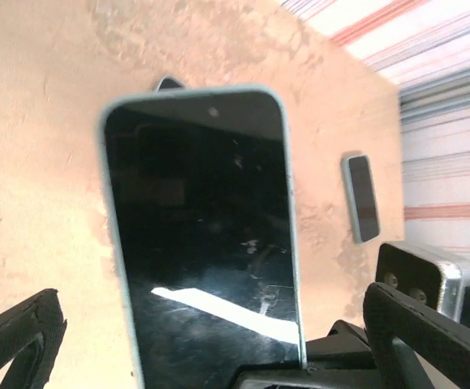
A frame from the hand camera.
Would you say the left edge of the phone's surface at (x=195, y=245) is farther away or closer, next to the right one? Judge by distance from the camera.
closer
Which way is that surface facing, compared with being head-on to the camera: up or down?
down
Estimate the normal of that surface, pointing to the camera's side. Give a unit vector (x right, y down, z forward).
[0.28, 0.15, -0.95]
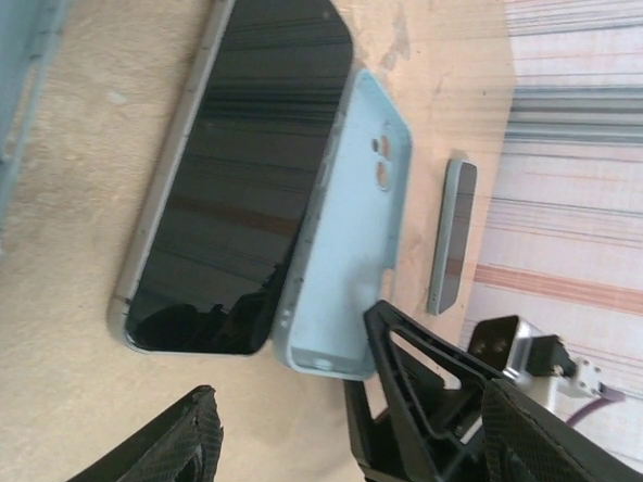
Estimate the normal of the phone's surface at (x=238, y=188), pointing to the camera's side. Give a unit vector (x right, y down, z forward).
[0.82, 0.17, -0.55]
